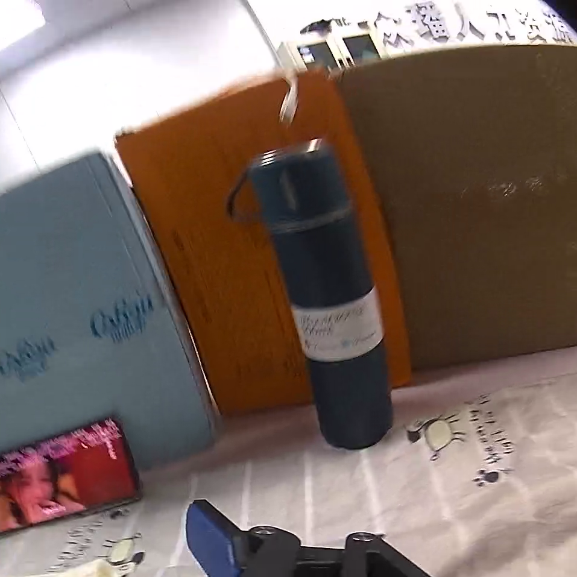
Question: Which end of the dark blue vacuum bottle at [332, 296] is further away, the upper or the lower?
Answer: Lower.

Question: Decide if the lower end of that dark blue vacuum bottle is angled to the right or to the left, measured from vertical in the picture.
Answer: Right.

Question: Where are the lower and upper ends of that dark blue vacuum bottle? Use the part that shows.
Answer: [363, 449] and [282, 148]

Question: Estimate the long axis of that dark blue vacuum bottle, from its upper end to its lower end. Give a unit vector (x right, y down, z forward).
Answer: x=0.28, y=0.92, z=0.27

